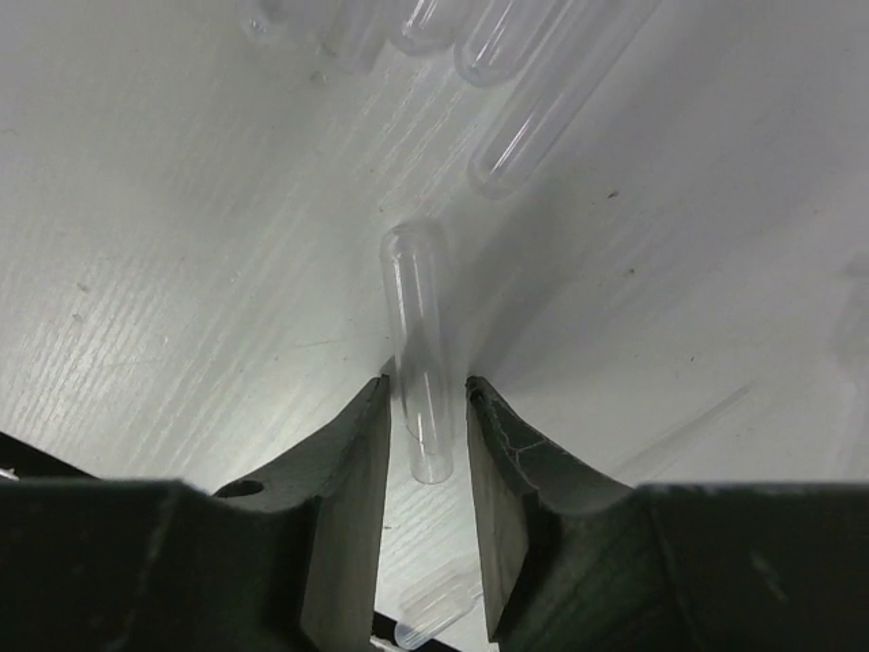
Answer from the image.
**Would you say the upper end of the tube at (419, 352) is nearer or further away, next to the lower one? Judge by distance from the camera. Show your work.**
Ends: upper (402, 224); lower (437, 482)
Axis, lower to upper (right, down, forward): [-0.10, -0.86, -0.50]
Result: nearer

